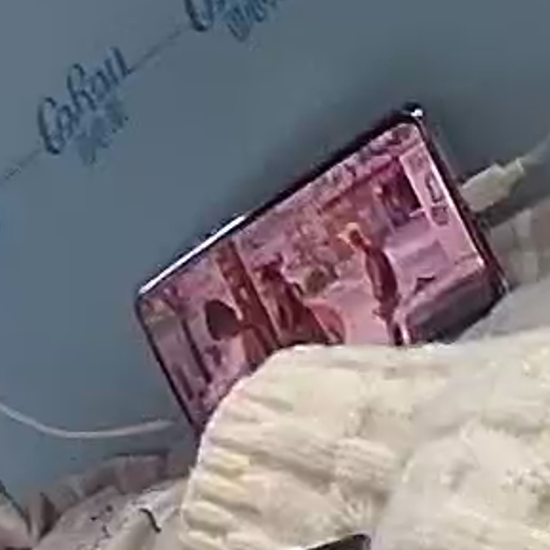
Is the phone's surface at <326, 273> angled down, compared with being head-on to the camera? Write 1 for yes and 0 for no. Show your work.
Normal (right, down, forward): (-0.60, 0.20, -0.77)
Result: 1
